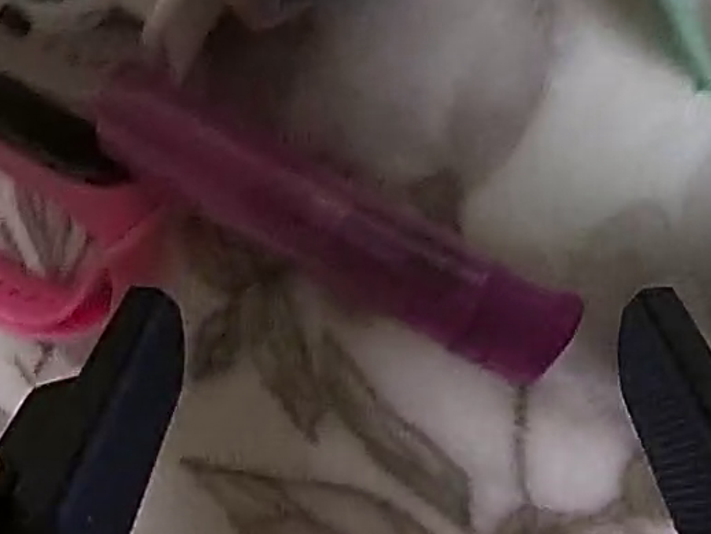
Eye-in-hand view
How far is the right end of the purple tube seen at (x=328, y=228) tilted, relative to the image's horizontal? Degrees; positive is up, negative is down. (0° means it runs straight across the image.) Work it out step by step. Ends: right (x=563, y=354); left (x=98, y=93)
Result: -29
